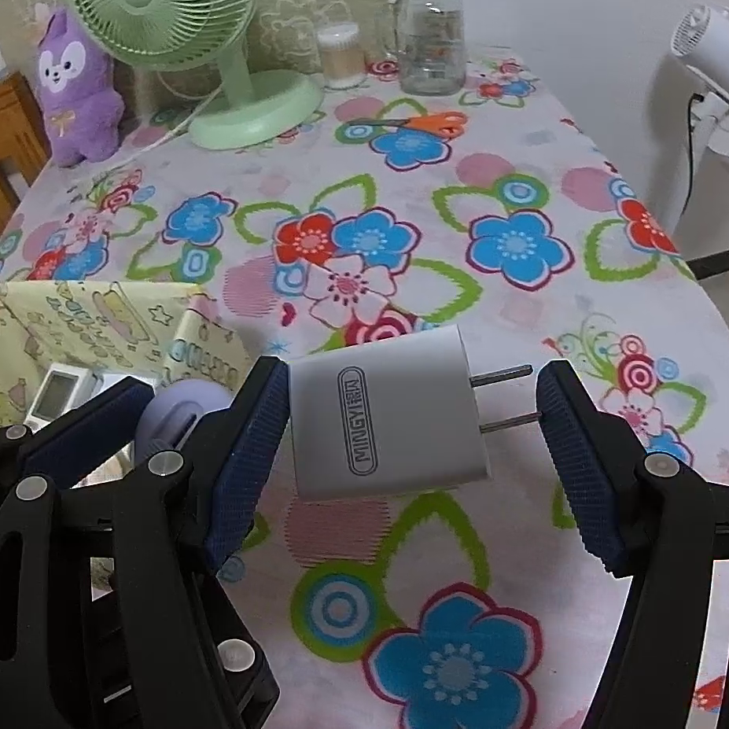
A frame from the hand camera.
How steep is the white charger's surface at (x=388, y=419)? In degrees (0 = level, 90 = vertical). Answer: 13°.
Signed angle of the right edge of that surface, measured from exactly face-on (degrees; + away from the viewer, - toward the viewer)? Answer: -12
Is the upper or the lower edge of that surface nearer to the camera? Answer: Lower.
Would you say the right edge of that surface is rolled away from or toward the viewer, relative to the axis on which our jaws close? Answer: Toward.
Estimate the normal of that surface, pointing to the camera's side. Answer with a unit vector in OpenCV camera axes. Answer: [-0.25, -0.33, -0.91]
